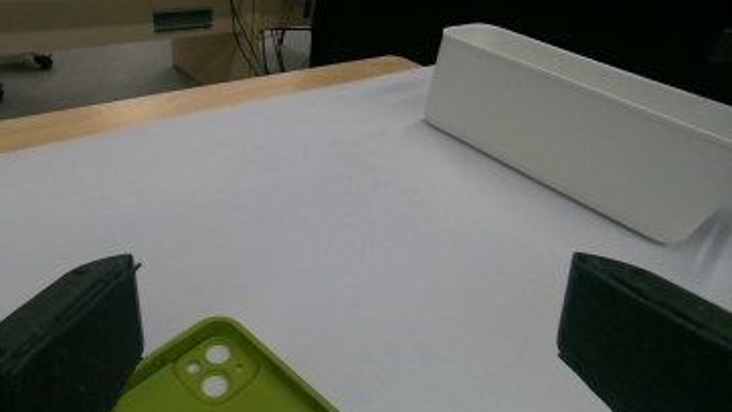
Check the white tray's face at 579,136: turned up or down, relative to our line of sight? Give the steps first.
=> Normal (right, down, forward): [-0.66, 0.35, -0.66]
Result: Down.
